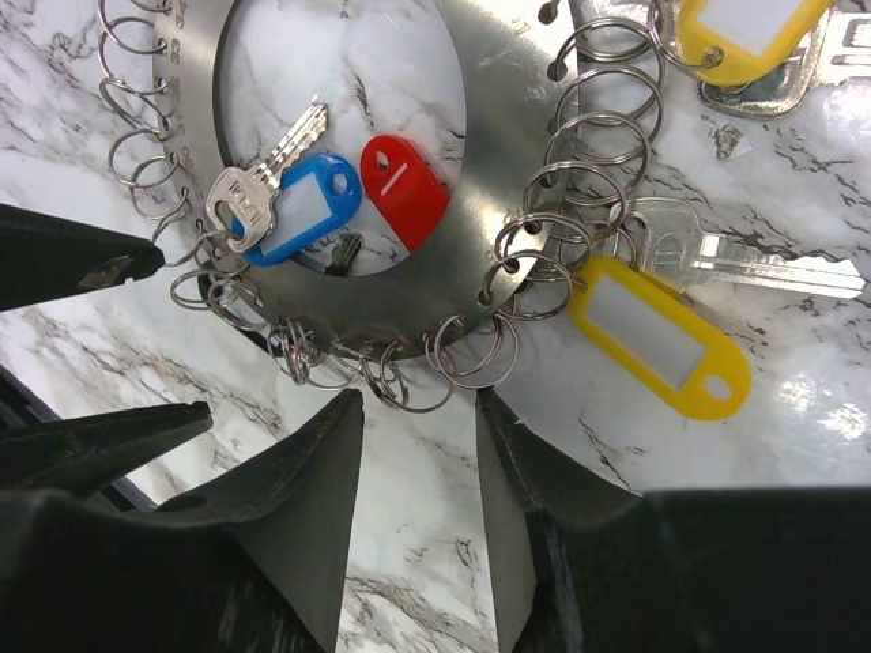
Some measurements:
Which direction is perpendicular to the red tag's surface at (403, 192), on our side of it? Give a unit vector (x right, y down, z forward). x=-0.51, y=0.35, z=-0.79
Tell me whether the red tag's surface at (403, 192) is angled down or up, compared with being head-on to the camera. down
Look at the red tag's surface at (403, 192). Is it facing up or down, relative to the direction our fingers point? up
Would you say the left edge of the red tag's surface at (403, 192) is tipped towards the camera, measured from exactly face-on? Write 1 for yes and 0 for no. 0
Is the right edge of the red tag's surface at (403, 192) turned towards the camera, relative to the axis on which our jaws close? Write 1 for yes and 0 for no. 1
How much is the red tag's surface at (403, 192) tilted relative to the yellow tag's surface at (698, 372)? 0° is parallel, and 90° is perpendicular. 19 deg
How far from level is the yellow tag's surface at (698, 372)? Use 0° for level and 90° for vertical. 23 deg
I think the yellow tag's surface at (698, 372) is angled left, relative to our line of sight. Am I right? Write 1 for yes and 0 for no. 1
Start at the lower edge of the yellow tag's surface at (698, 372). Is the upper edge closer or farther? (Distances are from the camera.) closer
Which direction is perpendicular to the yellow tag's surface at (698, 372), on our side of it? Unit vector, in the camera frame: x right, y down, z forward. x=-0.76, y=0.25, z=-0.60
